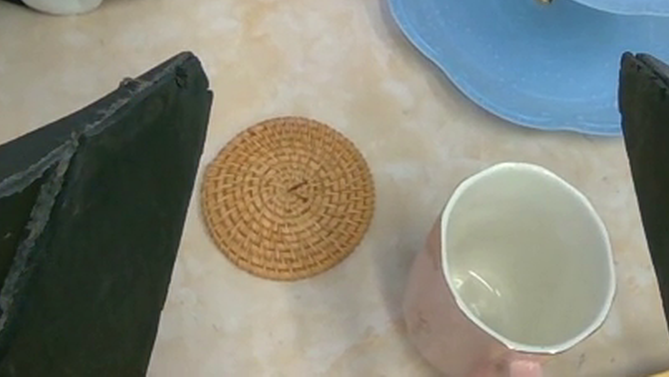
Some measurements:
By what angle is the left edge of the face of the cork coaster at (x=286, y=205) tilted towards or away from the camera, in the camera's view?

6° towards

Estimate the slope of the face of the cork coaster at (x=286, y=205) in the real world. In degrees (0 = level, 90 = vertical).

1°

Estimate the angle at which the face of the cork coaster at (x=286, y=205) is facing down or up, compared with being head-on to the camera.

22° up

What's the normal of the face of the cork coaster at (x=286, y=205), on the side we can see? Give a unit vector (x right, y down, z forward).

x=0.14, y=-0.39, z=-0.91

